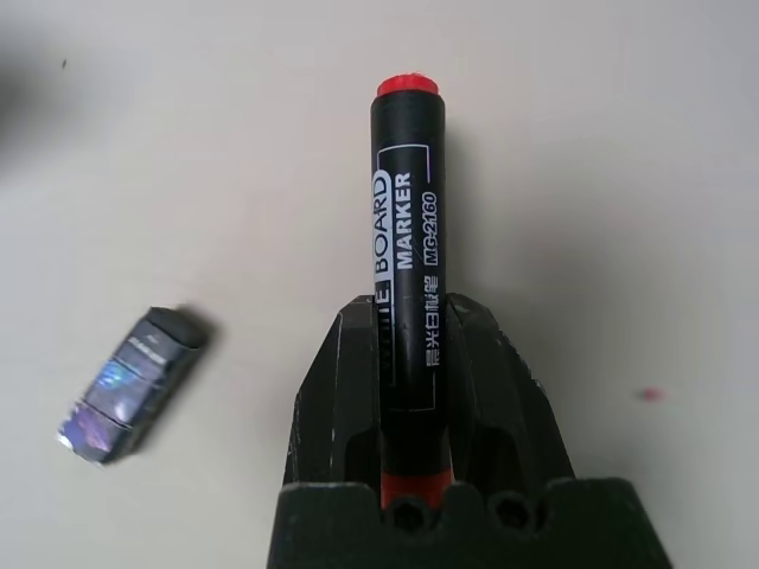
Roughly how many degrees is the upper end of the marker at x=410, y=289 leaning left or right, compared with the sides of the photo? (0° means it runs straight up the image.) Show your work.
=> Ends: upper x=404, y=74; lower x=416, y=507
Result: 2 degrees left
